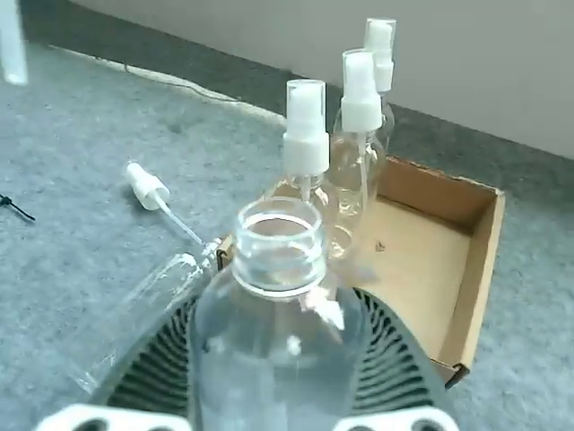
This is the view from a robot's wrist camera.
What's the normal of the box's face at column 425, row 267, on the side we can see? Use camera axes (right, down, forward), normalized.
[0.03, -0.70, -0.71]
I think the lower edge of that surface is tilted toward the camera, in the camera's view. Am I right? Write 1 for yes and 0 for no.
1
